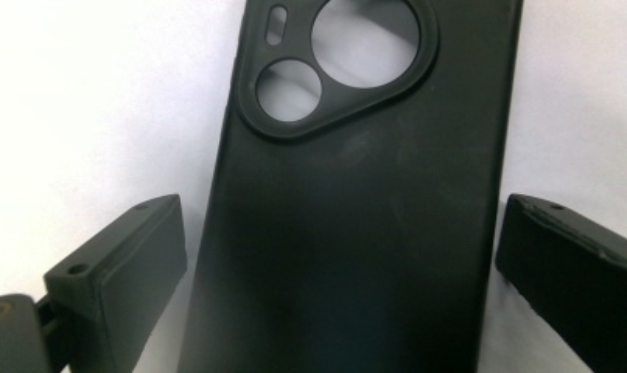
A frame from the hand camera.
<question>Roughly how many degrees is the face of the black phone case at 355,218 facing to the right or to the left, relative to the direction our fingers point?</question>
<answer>4 deg left.</answer>
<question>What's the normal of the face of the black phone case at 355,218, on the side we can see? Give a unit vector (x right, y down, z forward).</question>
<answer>(-0.05, -0.02, -1.00)</answer>
